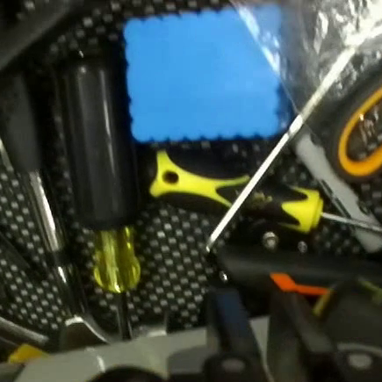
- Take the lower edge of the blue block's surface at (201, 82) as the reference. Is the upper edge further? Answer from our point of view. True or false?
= false
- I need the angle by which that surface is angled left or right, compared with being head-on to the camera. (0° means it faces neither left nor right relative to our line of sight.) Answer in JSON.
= {"direction": "left", "degrees": 13}
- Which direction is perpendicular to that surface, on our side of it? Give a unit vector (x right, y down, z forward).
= x=-0.24, y=0.32, z=-0.92
